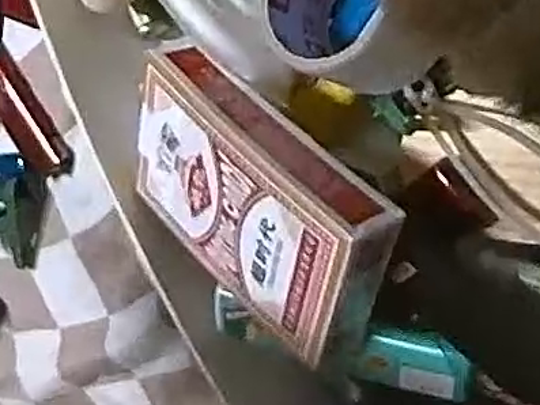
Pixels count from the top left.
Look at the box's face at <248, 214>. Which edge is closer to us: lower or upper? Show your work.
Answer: Normal (right, down, forward): x=-0.77, y=0.37, z=-0.53
Result: upper
